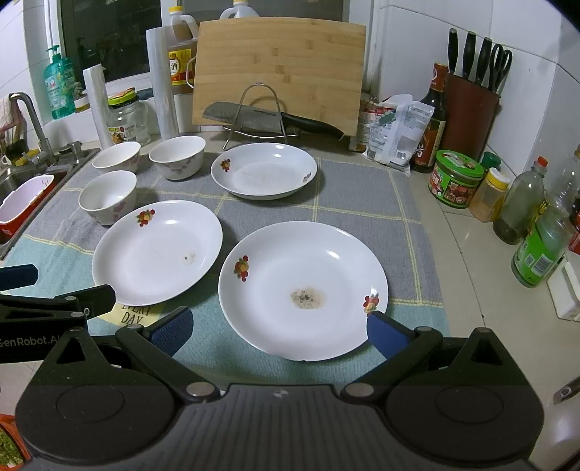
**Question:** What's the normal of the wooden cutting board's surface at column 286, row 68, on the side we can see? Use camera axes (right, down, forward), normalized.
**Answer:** (-0.10, 0.44, -0.89)

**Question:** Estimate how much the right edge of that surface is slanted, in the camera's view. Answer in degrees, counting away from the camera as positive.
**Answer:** -6

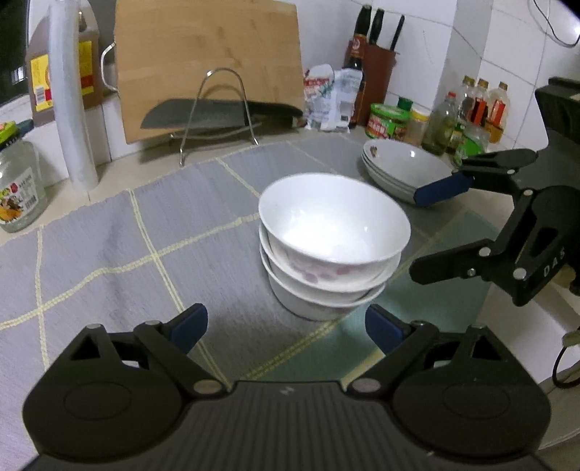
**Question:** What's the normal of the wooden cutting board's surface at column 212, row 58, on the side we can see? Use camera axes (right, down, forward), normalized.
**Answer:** (0.65, 0.29, -0.70)

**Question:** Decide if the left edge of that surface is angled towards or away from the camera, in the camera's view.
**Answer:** towards

